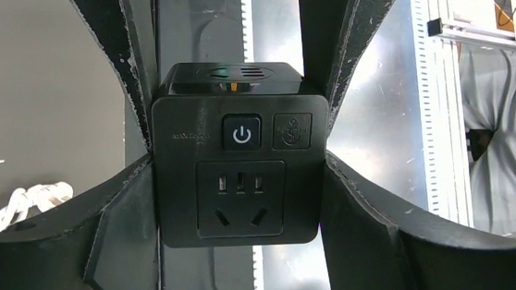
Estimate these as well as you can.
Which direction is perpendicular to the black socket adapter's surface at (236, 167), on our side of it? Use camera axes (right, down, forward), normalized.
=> x=0.11, y=0.34, z=-0.93
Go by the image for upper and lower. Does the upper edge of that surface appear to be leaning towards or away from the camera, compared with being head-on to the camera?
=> towards
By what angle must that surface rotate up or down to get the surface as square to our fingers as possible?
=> turn it 35° down
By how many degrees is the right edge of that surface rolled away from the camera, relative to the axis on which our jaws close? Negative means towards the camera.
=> 4
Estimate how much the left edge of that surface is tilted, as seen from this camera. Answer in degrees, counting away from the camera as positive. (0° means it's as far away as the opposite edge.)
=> -3
